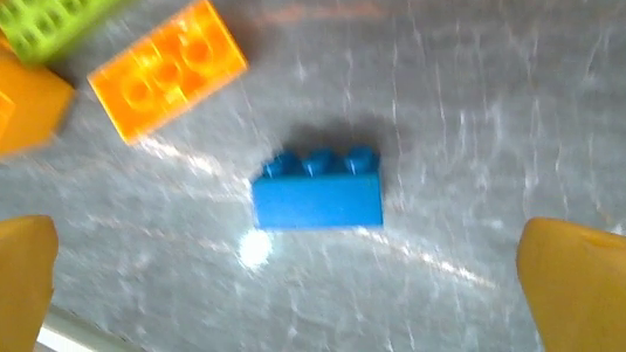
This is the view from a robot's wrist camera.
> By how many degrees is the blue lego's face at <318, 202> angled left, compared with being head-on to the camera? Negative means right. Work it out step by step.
Normal (right, down, forward): [-0.18, 0.31, -0.93]
Result: 11
